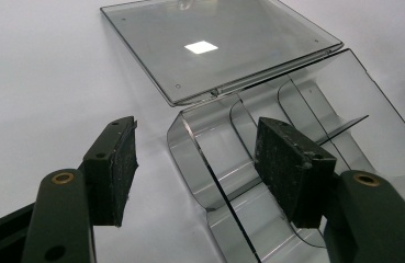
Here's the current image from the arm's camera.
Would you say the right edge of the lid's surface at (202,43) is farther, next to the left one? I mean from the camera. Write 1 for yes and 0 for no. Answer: 1
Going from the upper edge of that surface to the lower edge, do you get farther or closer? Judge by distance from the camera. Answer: Closer
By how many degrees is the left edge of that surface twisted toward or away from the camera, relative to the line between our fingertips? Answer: 15° toward
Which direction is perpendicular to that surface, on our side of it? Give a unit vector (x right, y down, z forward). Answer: (0.37, -0.34, -0.86)
